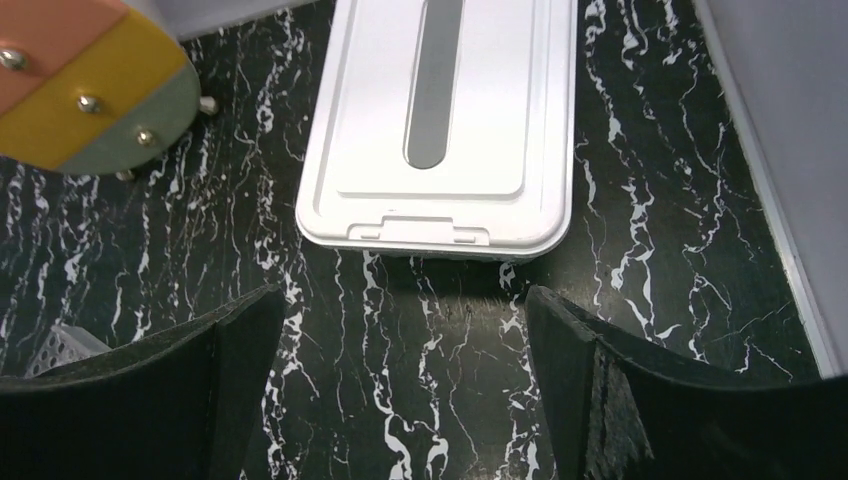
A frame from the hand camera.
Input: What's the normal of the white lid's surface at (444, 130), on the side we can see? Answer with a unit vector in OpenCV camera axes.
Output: x=-0.26, y=-0.26, z=-0.93
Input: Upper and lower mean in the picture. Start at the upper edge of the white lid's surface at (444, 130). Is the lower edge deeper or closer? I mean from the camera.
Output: closer
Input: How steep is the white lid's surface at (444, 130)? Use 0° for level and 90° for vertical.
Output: 1°
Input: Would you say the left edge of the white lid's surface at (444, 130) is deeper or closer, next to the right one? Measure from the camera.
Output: deeper
